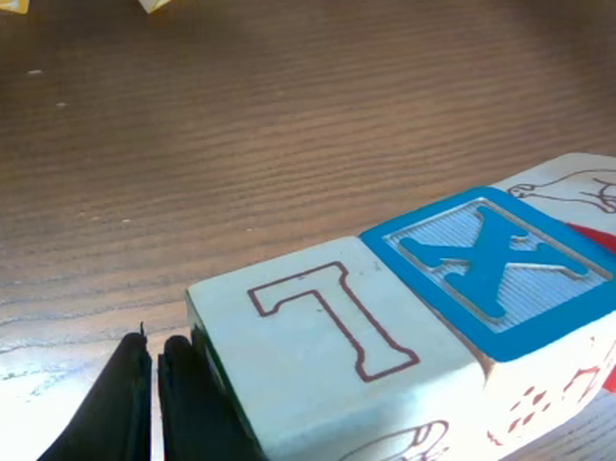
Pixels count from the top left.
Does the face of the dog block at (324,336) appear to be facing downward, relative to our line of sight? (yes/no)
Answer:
No.
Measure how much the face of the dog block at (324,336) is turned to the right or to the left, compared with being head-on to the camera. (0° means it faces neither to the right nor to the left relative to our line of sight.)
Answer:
7° right.
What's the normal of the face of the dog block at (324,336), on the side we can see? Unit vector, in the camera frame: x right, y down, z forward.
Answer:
x=0.06, y=-0.71, z=-0.70
